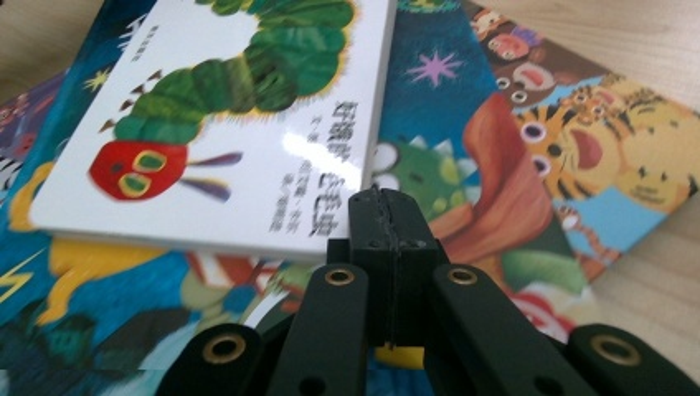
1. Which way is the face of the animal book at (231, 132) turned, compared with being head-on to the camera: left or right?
Left
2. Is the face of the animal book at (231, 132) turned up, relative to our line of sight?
Yes
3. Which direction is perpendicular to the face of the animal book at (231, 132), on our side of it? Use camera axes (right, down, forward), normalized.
(-0.17, -0.45, -0.87)
